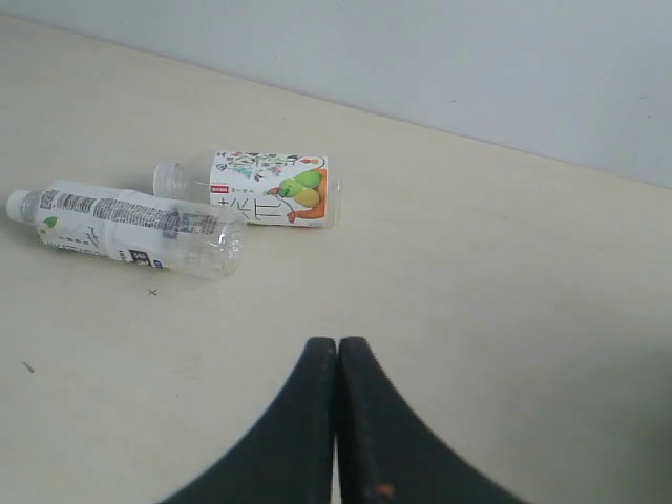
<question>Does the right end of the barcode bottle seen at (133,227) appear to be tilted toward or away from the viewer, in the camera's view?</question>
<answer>toward</answer>
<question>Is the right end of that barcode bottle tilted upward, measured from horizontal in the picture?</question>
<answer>nope</answer>
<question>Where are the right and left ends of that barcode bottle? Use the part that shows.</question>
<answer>(241,247) and (6,204)</answer>
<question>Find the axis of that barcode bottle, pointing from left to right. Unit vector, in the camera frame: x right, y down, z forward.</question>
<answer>x=0.98, y=0.18, z=-0.12</answer>
